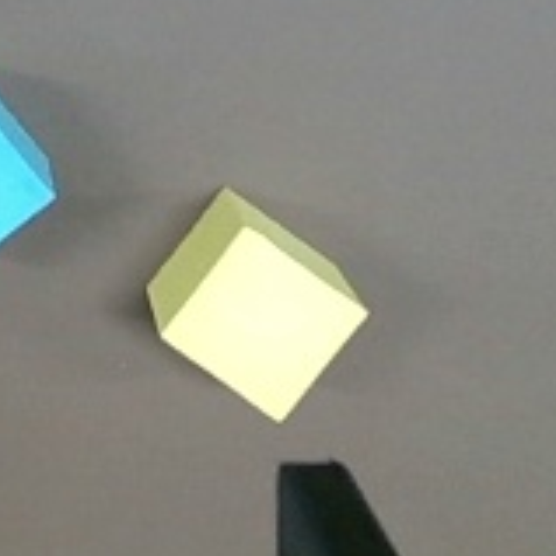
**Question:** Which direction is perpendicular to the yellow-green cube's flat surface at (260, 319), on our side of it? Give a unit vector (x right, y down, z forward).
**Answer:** (0.20, 0.31, -0.93)

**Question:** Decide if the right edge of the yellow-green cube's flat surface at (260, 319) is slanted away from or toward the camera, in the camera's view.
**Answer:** Away

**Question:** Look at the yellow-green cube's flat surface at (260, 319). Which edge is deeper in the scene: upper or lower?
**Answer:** Lower

